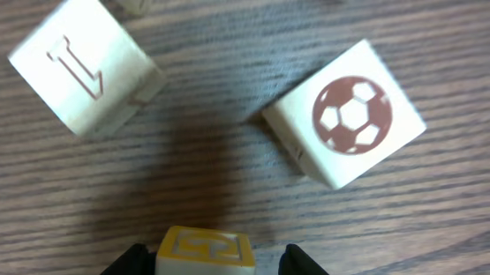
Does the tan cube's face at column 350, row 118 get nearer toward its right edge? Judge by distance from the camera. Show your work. Normal (right, down, forward): (0.08, 0.06, -1.00)
Result: Nope
